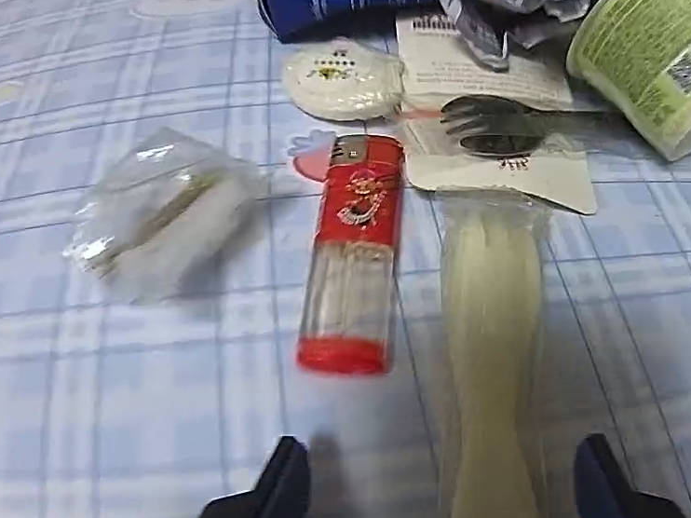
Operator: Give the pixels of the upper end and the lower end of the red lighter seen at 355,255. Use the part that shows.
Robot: 371,134 and 342,377
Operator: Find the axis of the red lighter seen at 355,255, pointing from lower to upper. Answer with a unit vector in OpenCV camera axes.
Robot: x=0.11, y=-0.83, z=0.55
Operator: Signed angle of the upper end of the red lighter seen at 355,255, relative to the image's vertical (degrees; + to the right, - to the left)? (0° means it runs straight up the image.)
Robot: 7
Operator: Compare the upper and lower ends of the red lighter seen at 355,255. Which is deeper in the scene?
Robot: Upper.
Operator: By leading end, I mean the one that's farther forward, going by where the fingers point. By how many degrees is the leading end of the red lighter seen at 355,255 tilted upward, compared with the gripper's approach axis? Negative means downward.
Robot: 45
